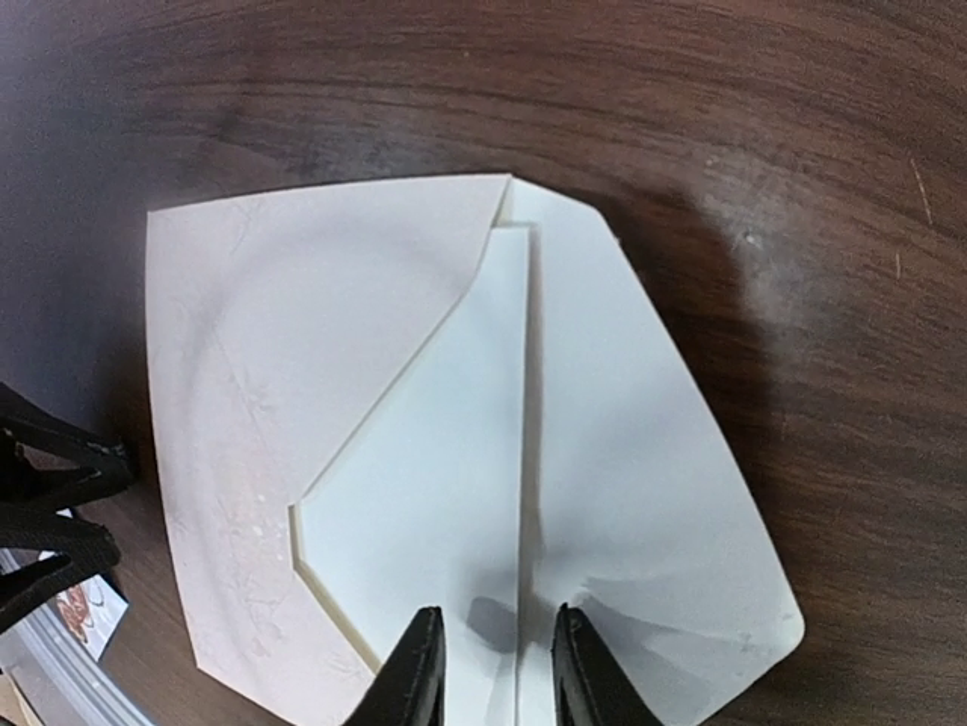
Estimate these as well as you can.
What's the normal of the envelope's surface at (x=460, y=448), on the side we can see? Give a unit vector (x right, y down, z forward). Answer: (-0.37, 0.13, -0.92)
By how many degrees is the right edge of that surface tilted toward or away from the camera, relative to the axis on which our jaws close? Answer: Toward the camera by 20 degrees
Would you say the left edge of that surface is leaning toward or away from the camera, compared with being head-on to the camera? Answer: Away from the camera
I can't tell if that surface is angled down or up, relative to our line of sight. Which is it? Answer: Down
